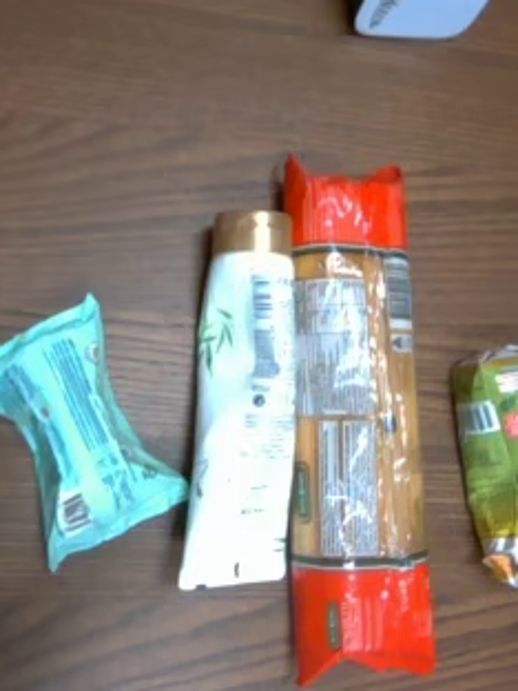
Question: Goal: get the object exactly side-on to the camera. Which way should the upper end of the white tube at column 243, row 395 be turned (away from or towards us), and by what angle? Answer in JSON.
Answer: {"turn": "towards", "degrees": 1}

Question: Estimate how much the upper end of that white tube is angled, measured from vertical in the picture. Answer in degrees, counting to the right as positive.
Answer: 3

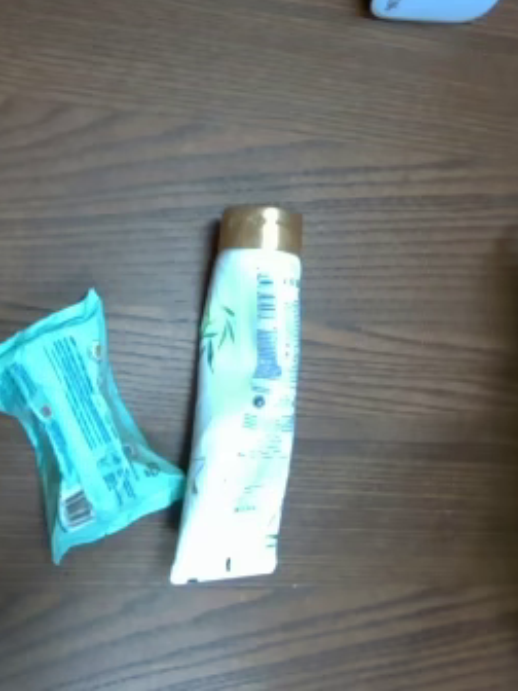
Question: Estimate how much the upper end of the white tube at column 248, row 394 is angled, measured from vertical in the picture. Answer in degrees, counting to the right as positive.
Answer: 6

